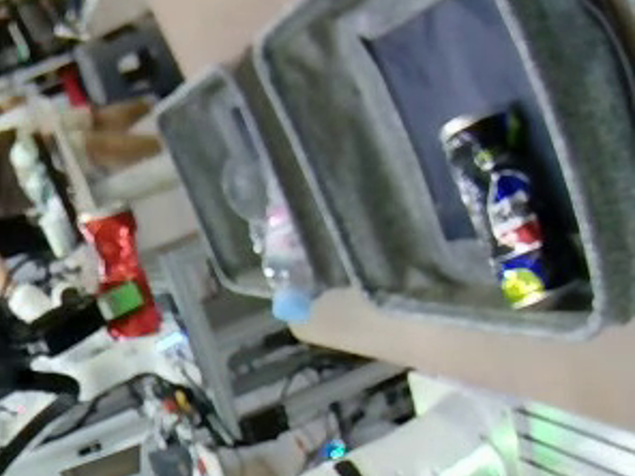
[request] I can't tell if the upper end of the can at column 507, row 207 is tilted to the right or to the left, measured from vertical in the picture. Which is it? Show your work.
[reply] Ends: upper column 467, row 114; lower column 540, row 303
Result: to the left
